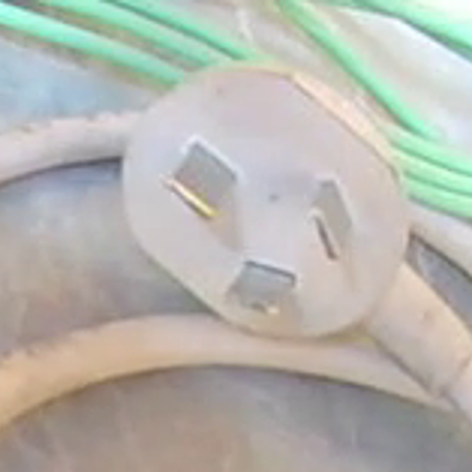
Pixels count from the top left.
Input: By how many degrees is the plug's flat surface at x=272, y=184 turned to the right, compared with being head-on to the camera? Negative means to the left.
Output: -7
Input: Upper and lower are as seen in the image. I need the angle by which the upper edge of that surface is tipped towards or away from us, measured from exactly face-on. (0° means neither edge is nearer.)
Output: Towards us by 1 deg.
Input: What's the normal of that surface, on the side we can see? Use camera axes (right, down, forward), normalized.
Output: x=-0.15, y=0.06, z=-0.99
